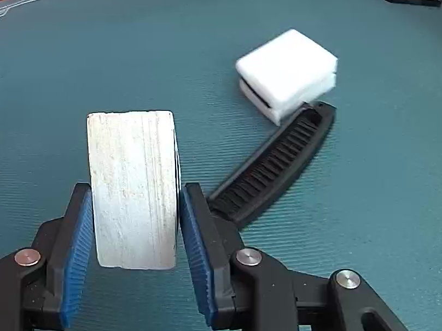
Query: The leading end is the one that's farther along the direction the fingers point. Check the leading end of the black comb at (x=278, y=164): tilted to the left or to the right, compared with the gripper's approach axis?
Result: Right.
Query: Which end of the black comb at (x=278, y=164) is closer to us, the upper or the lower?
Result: Lower.
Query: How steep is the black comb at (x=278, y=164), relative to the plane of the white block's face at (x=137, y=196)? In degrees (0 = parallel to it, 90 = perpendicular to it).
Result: 23°.
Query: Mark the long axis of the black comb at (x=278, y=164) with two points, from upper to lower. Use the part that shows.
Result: (x=329, y=103) and (x=222, y=222)
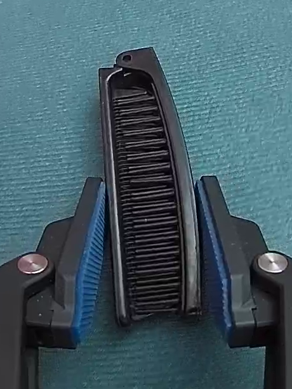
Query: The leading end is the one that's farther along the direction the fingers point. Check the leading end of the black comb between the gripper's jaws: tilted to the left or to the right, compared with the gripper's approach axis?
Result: Left.
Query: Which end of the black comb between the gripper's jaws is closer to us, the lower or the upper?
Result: Lower.
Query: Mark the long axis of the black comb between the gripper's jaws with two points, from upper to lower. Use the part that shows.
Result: (x=128, y=50) and (x=166, y=321)
